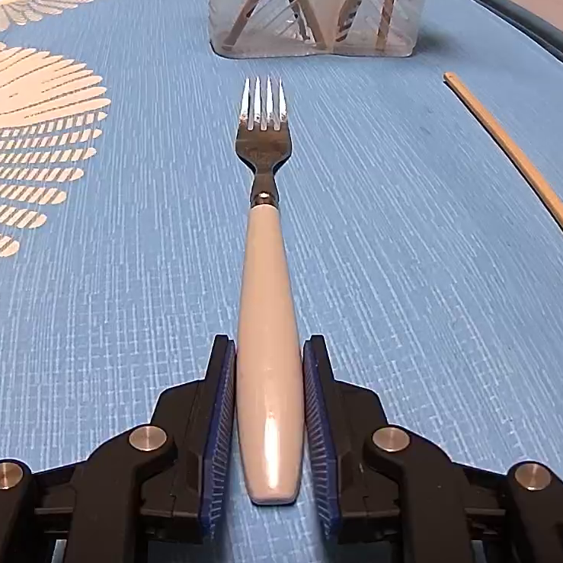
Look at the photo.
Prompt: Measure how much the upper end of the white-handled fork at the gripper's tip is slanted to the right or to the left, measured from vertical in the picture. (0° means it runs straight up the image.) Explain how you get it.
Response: Ends: upper (262, 78); lower (270, 504)
Result: 1° to the left.

